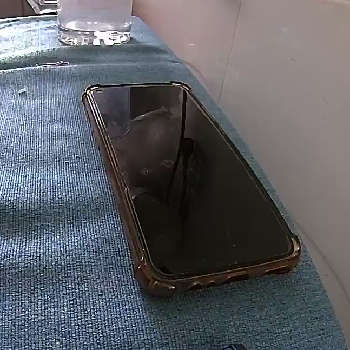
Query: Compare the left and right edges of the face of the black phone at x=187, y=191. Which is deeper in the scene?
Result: Right
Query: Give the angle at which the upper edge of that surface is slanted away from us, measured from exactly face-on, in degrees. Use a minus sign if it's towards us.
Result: 46
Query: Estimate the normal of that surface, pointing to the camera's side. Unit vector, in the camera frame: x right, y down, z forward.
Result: [0.14, -0.74, -0.66]
